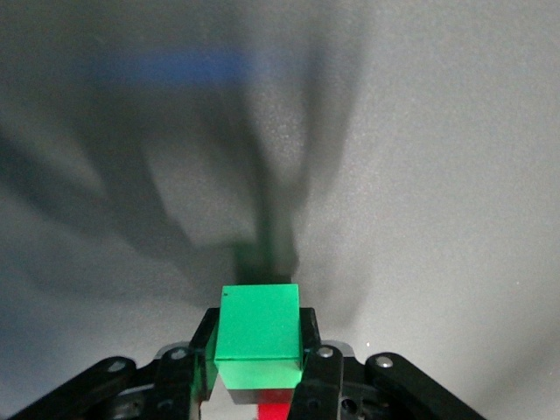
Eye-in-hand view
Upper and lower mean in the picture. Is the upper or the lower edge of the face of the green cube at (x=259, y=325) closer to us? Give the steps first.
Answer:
Normal (right, down, forward): x=0.00, y=-0.72, z=-0.69
Result: lower
